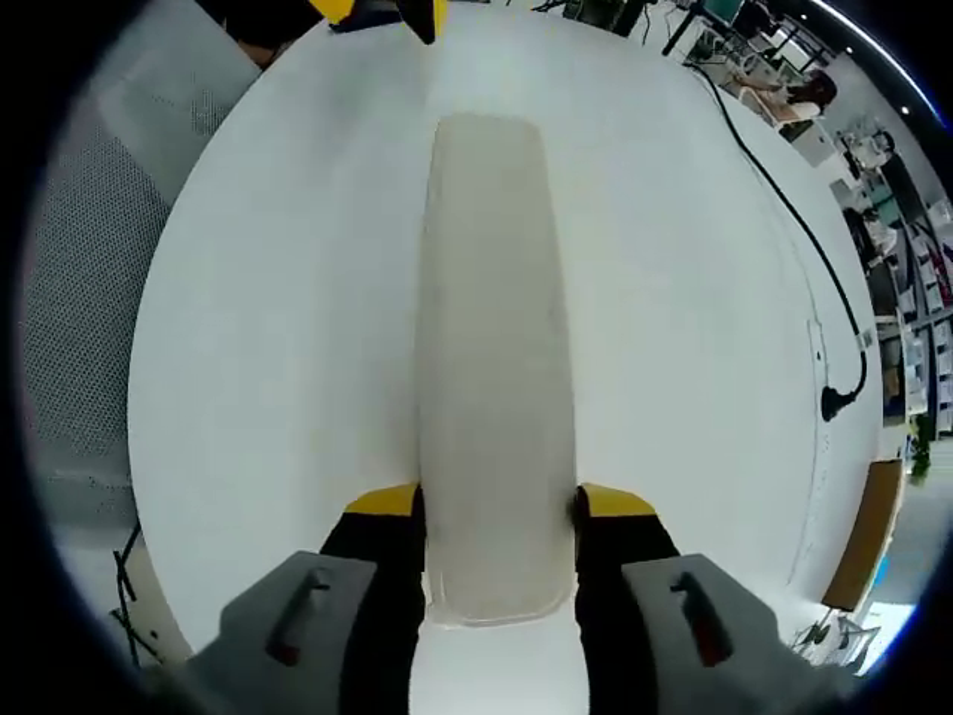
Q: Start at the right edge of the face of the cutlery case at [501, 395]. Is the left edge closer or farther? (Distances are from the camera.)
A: closer
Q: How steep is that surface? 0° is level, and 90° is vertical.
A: 5°
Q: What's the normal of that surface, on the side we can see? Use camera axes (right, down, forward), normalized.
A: [0.10, -0.25, -0.96]
